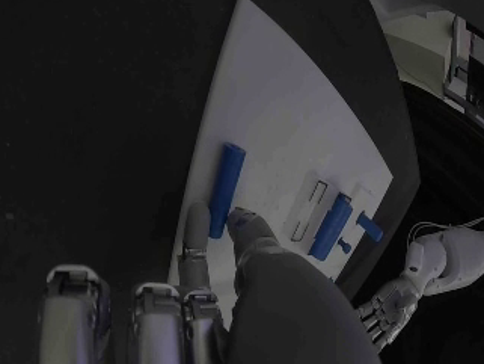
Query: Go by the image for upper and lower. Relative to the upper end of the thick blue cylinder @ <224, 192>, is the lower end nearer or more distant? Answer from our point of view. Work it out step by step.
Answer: Ends: lower <212, 238>; upper <236, 145>
Axis, upper to lower (right, down, forward): x=-0.32, y=0.92, z=0.24
Result: more distant
